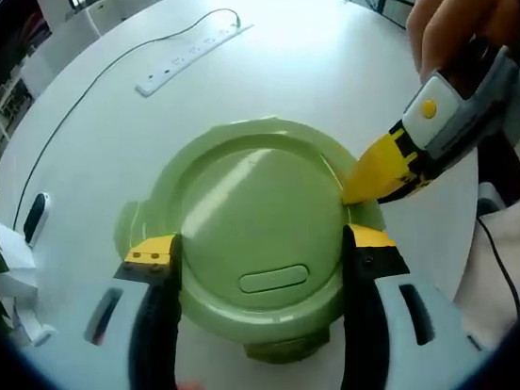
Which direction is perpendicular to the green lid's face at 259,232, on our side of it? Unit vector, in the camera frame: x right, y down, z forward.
[-0.01, -0.30, -0.95]

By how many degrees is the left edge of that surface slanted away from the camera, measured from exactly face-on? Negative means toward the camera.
1

